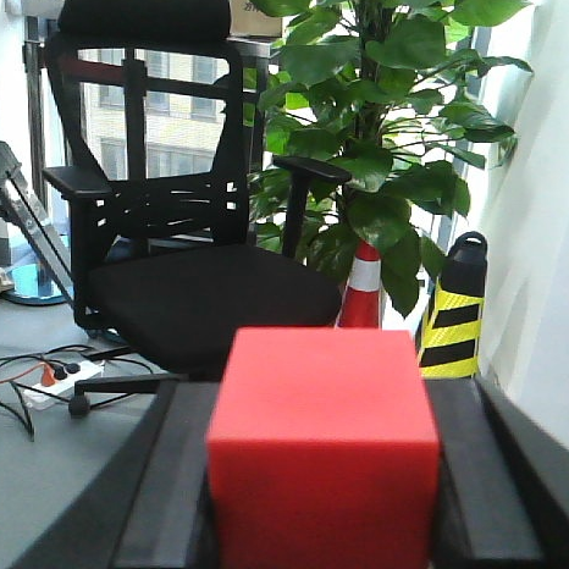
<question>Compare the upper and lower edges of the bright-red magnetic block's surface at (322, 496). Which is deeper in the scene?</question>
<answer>lower</answer>
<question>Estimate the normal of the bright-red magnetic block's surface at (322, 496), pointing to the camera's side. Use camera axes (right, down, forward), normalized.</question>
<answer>[-0.04, 0.42, -0.91]</answer>
